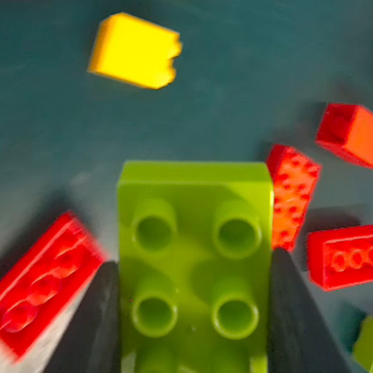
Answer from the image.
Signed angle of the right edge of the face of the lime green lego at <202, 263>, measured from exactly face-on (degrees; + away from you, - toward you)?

0

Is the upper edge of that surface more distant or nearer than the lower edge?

Nearer.

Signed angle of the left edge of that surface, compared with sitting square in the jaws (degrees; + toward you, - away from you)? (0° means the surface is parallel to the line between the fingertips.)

-3

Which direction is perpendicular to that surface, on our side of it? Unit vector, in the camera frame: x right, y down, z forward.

(-0.04, 0.33, -0.94)

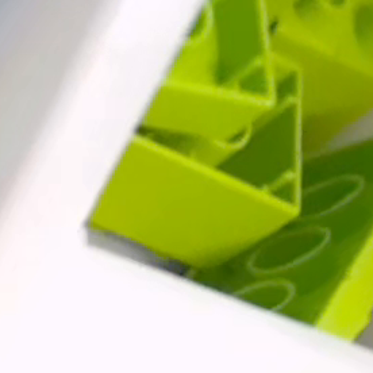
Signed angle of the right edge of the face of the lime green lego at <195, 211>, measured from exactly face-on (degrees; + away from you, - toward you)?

6

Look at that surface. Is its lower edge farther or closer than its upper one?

Farther.

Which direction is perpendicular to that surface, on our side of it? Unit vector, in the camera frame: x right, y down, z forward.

(0.06, 0.80, -0.59)

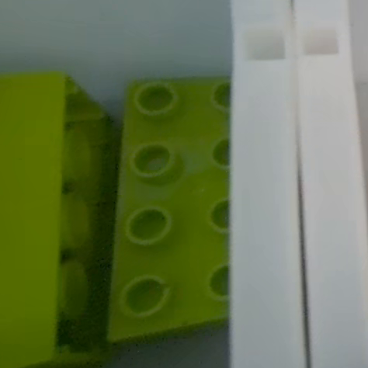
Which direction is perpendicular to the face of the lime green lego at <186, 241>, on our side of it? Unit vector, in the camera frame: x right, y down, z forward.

(-0.28, -0.23, -0.93)

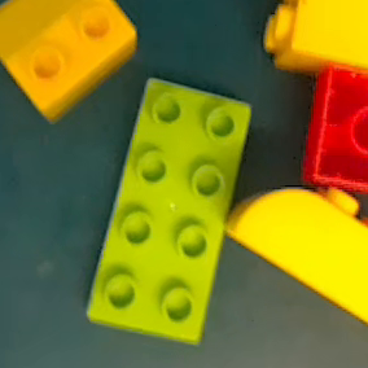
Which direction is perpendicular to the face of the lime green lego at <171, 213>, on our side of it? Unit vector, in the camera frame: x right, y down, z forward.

(0.03, -0.01, -1.00)

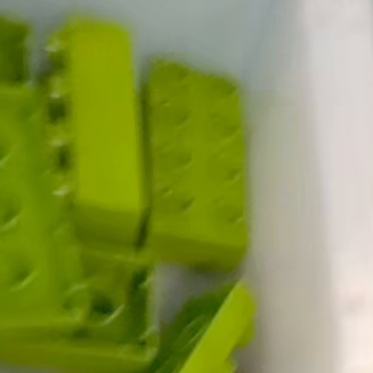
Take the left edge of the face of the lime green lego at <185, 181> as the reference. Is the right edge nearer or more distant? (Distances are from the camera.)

More distant.

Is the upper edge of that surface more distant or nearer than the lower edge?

More distant.

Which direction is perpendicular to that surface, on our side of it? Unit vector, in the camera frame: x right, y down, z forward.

(0.26, -0.50, -0.82)

